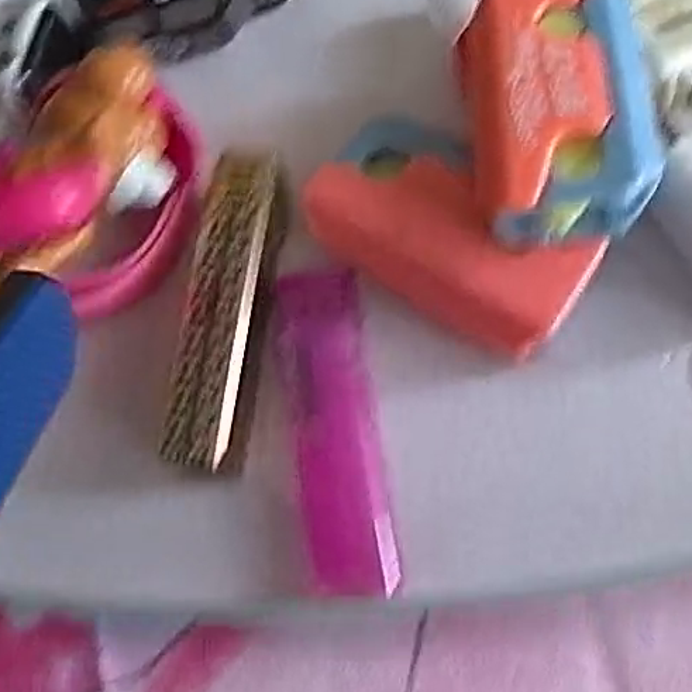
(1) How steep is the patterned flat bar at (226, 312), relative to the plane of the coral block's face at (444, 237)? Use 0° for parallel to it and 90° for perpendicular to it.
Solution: 6°
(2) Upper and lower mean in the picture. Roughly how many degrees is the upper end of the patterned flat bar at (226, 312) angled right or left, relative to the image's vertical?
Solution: right by 9°
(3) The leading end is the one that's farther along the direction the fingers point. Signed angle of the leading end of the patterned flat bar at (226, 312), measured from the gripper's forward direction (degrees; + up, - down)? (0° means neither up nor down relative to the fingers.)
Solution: 39
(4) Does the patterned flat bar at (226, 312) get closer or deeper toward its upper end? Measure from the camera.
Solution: deeper
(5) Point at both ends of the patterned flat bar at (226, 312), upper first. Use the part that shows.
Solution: (254, 152) and (201, 472)
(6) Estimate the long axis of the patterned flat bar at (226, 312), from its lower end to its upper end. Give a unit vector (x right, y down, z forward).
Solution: (0.11, -0.96, 0.26)
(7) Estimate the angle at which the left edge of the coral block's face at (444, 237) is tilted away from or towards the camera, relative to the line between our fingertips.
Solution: away from the camera by 4°
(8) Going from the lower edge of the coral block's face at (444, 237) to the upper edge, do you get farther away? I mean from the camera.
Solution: yes
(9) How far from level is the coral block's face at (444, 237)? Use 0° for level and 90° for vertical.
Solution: 2°
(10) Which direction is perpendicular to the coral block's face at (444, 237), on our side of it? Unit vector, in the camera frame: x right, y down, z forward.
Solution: (-0.14, -0.37, -0.92)
